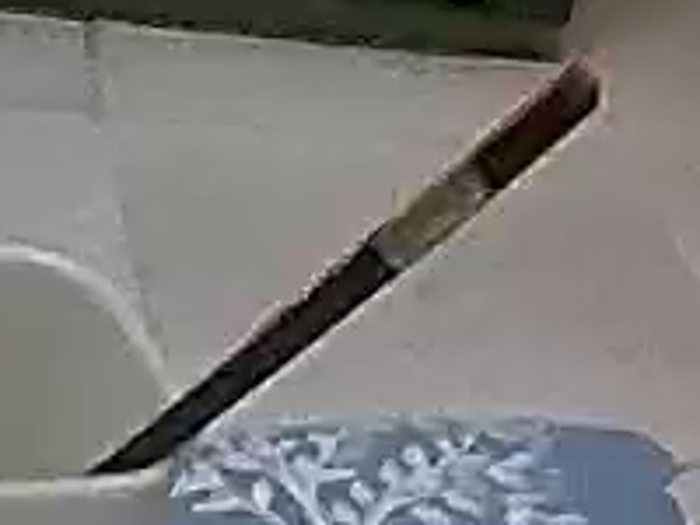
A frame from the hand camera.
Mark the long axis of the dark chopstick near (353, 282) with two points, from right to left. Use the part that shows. (598, 74) and (102, 482)
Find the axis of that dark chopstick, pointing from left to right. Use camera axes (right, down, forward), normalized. x=0.67, y=-0.55, z=-0.50
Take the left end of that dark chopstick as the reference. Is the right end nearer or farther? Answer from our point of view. nearer
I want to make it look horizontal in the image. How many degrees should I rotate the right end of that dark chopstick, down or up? turn it down by 39°
